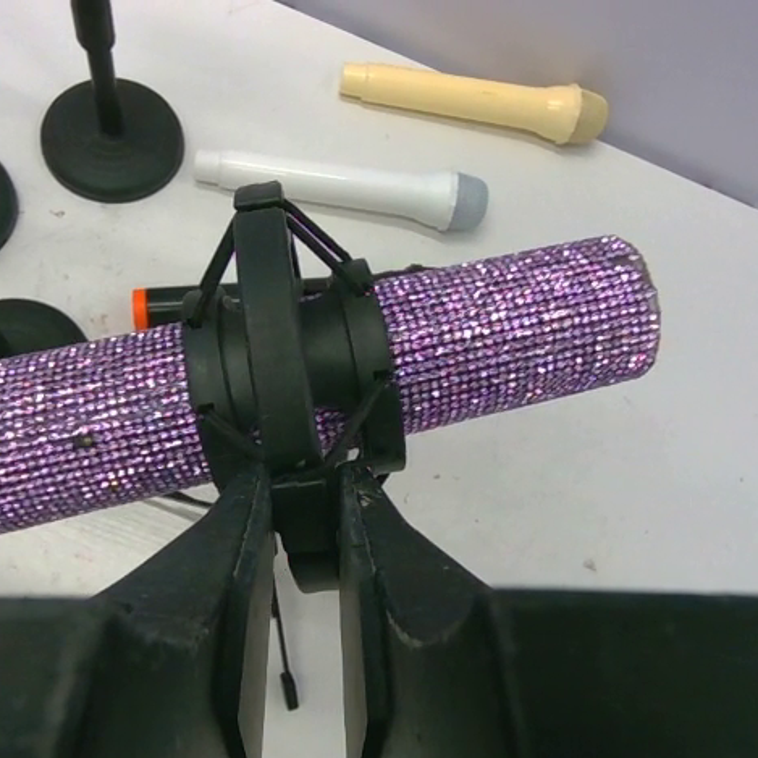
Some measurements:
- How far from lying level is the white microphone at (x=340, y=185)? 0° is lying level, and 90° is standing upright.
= 4 degrees
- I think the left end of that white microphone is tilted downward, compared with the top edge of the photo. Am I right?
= Nope
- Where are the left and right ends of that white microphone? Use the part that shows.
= (x=194, y=159) and (x=485, y=211)
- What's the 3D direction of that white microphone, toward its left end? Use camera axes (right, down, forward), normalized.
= x=-0.98, y=-0.16, z=-0.13
